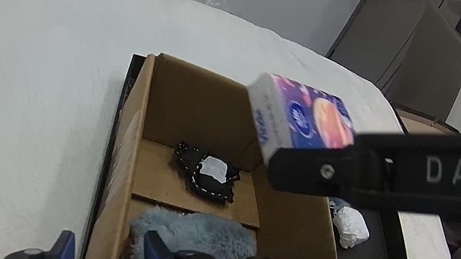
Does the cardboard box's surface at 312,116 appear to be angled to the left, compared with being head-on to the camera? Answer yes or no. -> no
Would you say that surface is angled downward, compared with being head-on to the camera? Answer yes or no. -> no
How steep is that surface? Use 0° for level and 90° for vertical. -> 14 degrees
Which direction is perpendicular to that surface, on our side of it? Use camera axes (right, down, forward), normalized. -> (0.57, -0.46, -0.69)
